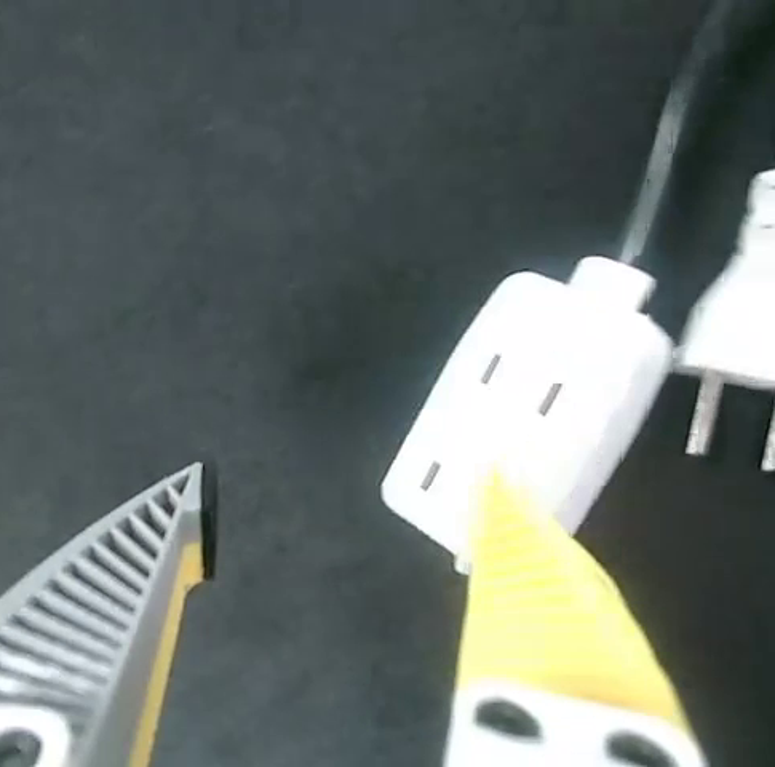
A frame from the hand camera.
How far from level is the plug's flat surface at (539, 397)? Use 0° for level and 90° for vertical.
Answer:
14°
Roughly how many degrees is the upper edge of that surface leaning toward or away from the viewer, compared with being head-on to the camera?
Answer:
away by 7°
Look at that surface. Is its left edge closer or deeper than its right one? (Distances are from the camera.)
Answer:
closer
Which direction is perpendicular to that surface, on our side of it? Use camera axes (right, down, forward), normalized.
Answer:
(0.12, -0.14, -0.98)
